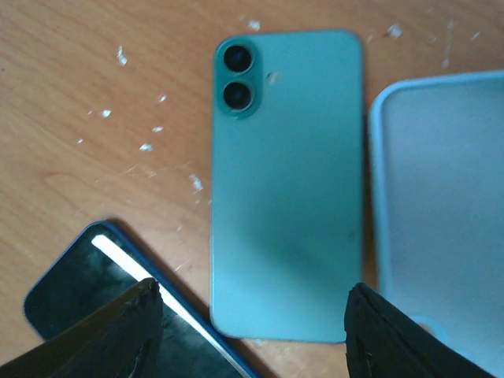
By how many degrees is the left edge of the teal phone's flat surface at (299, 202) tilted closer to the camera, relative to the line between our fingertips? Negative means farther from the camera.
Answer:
-7
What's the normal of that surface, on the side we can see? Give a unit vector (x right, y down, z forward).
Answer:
(-0.14, -0.01, -0.99)
